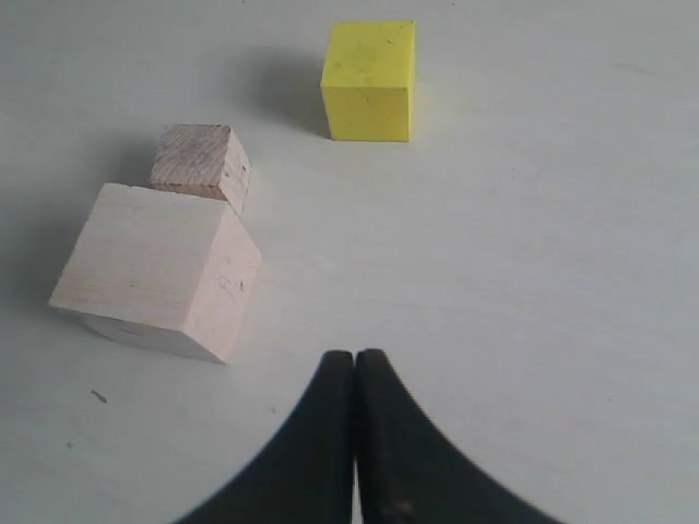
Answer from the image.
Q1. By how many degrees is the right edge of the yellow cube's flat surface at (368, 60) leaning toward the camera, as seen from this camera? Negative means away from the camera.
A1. 7

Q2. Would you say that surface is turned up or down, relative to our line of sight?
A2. Up

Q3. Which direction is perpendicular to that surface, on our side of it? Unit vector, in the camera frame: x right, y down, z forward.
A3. (-0.11, -0.38, -0.92)

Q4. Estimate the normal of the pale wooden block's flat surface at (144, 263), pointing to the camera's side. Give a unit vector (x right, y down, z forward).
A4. (-0.10, -0.37, -0.92)

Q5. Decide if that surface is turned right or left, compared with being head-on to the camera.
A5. Left

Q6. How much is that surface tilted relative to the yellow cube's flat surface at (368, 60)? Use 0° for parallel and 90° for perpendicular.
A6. 1°

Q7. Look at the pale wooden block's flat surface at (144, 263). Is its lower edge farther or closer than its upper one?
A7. Closer

